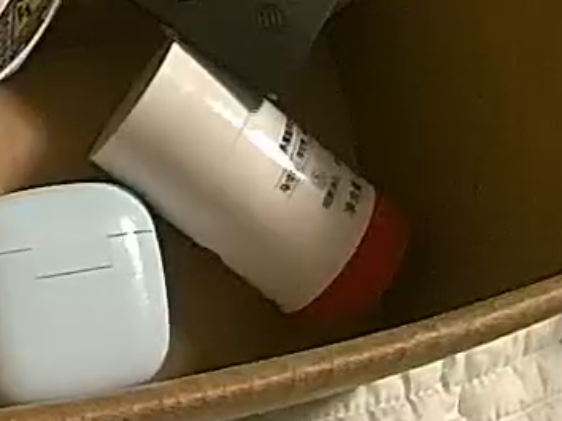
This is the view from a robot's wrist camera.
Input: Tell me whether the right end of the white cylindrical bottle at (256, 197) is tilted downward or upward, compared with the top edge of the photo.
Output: Down.
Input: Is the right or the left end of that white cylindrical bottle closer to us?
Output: Left.
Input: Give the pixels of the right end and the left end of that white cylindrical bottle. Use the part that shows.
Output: (383, 295) and (125, 100)
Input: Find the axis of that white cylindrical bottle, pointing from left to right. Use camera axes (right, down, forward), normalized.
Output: (0.80, 0.57, 0.17)
